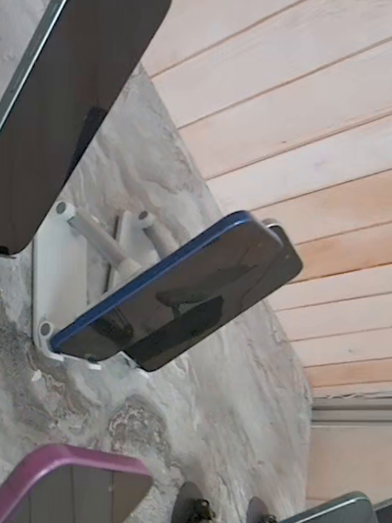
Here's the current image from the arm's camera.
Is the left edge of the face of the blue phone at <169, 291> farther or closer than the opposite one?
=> closer
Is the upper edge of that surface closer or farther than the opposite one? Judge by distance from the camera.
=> closer
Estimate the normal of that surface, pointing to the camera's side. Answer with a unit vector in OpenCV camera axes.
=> x=0.43, y=0.80, z=-0.43
